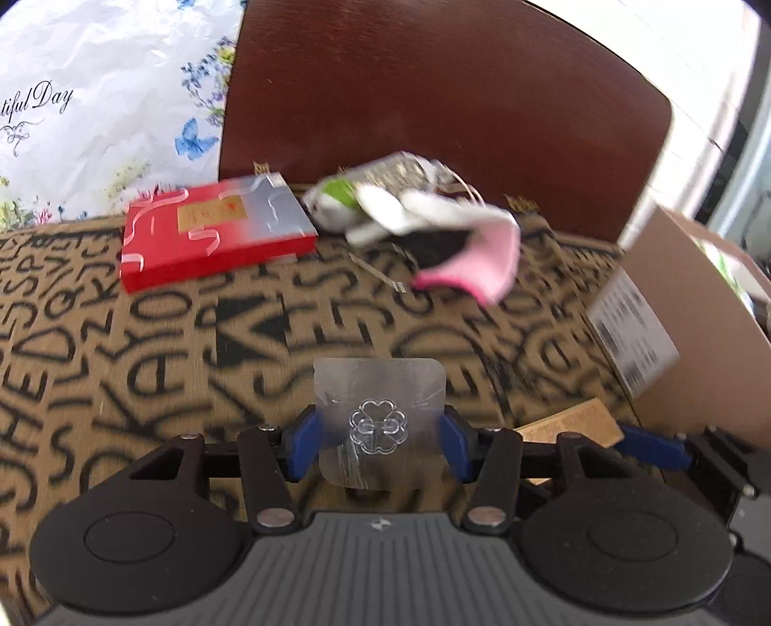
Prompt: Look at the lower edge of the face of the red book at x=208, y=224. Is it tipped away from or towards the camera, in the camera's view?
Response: towards

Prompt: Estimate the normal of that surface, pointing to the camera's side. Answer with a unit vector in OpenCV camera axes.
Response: [0.19, -0.67, -0.72]

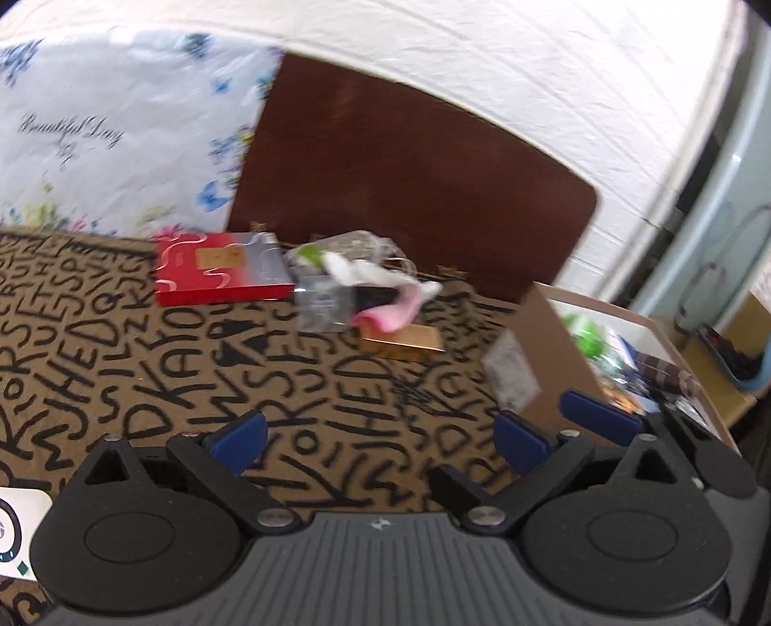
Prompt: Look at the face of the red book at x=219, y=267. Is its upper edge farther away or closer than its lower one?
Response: farther away

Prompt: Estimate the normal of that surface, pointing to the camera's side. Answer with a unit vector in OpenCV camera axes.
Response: [0.34, -0.72, -0.61]

